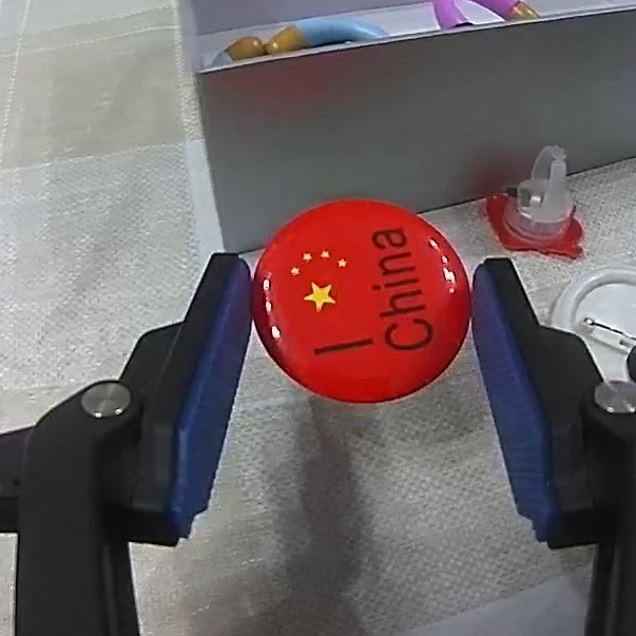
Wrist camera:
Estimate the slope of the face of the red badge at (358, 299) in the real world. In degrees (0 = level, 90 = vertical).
7 degrees
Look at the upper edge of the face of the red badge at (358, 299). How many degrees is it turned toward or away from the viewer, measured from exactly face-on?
23 degrees away from the viewer
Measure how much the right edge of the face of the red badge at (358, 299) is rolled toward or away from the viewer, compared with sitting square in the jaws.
1 degree away from the viewer
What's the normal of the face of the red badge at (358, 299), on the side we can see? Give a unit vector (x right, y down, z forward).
[-0.02, -0.36, -0.93]
